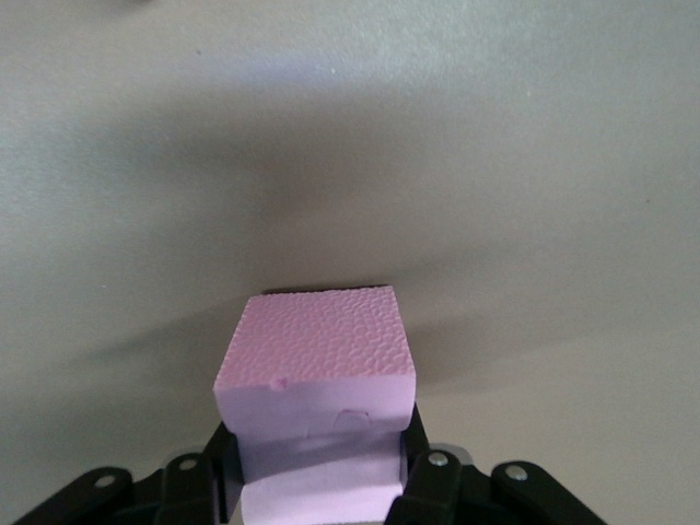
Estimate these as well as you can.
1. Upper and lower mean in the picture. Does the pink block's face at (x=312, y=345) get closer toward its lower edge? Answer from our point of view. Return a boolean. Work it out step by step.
Normal (right, down, forward): x=-0.04, y=-0.92, z=-0.39
Result: True
